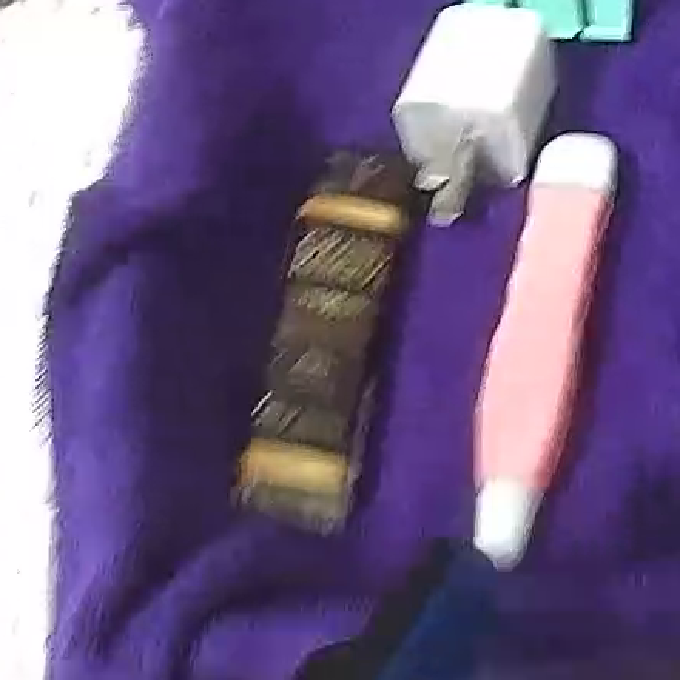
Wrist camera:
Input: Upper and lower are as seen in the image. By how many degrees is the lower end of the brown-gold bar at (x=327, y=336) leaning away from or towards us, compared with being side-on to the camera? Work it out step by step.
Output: Ends: lower (x=290, y=527); upper (x=376, y=147)
Axis, upper to lower (right, down, forward): [-0.21, 0.88, -0.42]
Result: 26 degrees towards us.
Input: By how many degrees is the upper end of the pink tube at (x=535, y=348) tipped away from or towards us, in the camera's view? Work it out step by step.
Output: Ends: upper (x=585, y=132); lower (x=495, y=566)
Axis, lower to upper (right, down, forward): [0.28, -0.89, 0.37]
Result: 25 degrees away from us.
